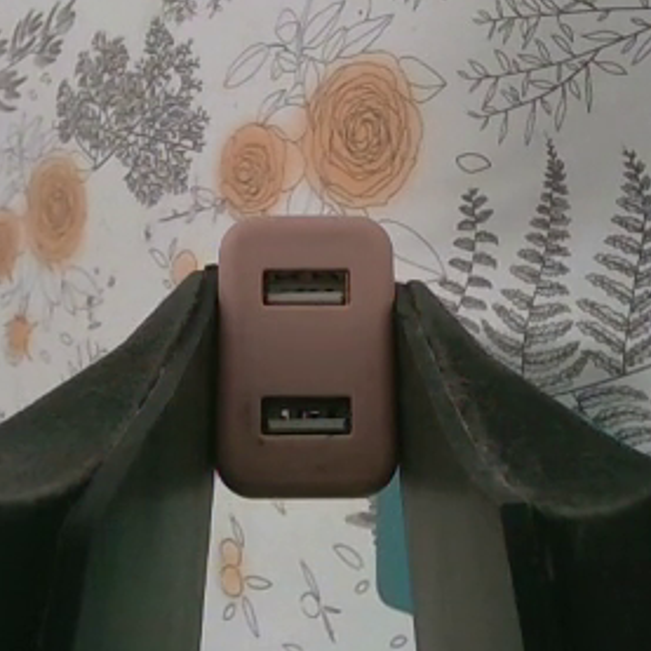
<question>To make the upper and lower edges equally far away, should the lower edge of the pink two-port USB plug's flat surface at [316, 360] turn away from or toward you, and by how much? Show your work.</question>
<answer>Normal (right, down, forward): x=0.05, y=0.10, z=-0.99
Result: Turn it 8° toward me</answer>
